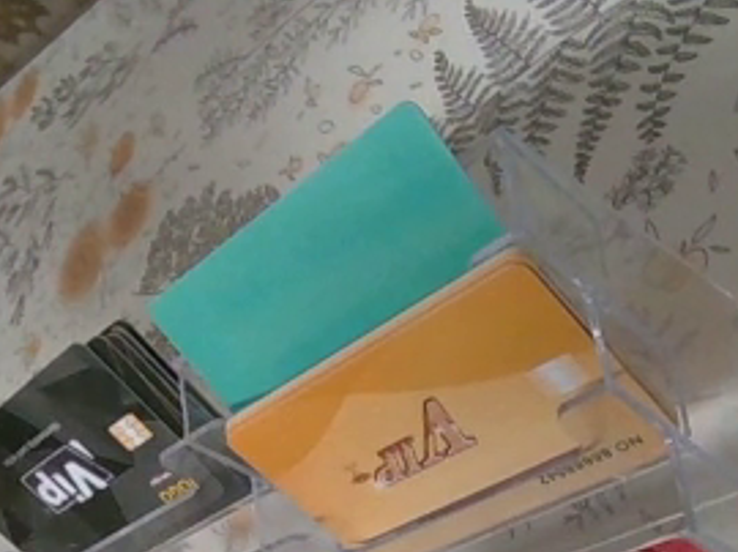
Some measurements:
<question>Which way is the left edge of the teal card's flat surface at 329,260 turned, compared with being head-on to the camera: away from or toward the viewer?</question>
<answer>away</answer>
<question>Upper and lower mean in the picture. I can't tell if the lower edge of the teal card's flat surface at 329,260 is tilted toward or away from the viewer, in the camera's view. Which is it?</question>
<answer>away</answer>
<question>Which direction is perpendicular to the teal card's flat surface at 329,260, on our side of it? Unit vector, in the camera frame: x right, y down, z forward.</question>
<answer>(-0.35, 0.43, -0.83)</answer>
